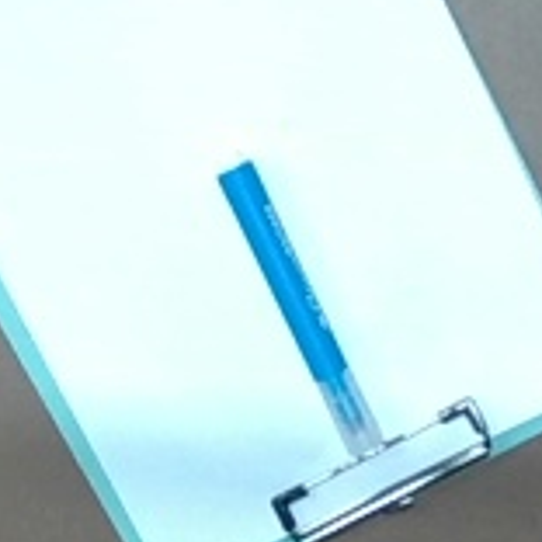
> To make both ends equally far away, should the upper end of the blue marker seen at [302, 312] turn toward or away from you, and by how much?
turn it away from me by 7 degrees
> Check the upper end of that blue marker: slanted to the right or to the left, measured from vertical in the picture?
left
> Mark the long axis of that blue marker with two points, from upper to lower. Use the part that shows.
[232, 169] and [370, 453]
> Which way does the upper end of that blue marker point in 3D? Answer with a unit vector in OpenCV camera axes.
[-0.44, -0.90, -0.07]
